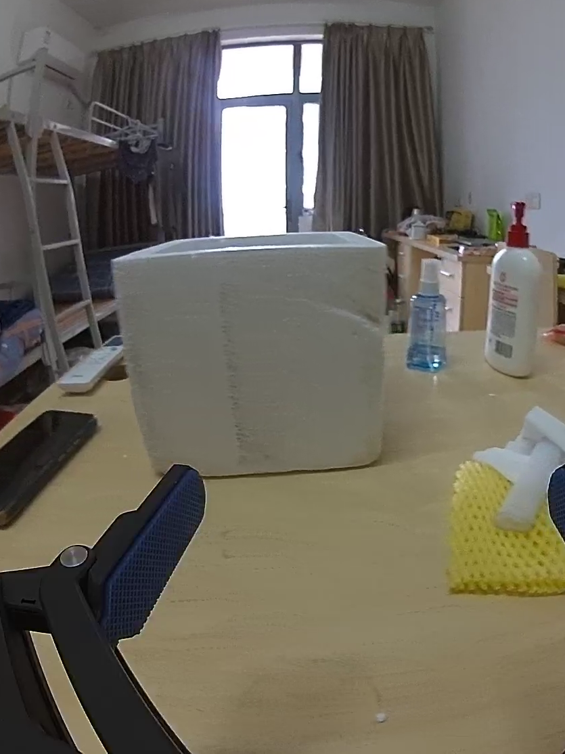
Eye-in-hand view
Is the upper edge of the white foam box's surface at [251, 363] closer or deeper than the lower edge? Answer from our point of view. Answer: closer
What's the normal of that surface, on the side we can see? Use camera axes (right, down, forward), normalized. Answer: x=0.01, y=0.39, z=-0.92
